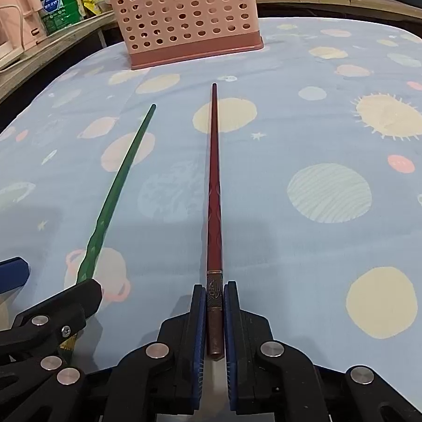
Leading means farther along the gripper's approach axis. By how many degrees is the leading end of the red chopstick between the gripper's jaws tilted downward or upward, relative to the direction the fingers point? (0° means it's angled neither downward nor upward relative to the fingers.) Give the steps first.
Ends: upper (214,83); lower (215,359)
Axis, lower to upper (right, down, forward): [0.01, -0.74, 0.67]
Fingers: [0.02, -0.21, 0.98]
Result: Up by 36 deg.
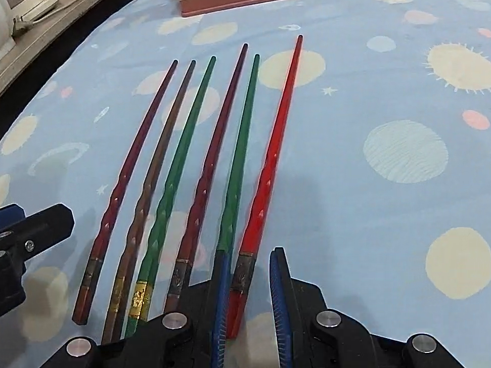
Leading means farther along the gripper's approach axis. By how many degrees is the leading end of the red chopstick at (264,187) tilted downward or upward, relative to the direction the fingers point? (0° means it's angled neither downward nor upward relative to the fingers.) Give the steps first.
Ends: upper (300,35); lower (226,339)
Axis, lower to upper (right, down, forward): [0.23, -0.80, 0.55]
Fingers: [0.01, -0.26, 0.97]
Result: Up by 41 deg.
